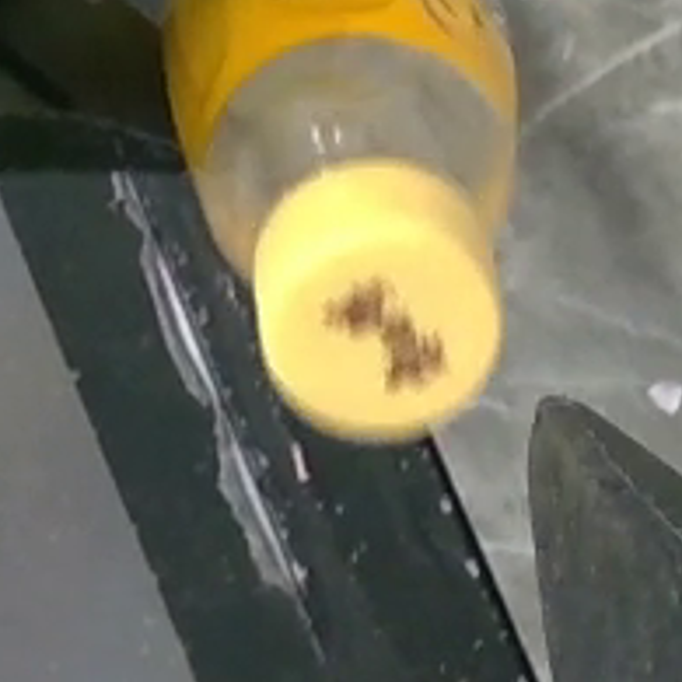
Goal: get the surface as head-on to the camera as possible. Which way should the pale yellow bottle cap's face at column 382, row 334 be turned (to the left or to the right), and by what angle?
turn it 4° left
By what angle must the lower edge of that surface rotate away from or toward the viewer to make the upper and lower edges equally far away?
turn it 24° toward the viewer
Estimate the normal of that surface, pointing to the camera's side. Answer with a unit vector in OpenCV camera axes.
[0.04, 0.41, -0.91]
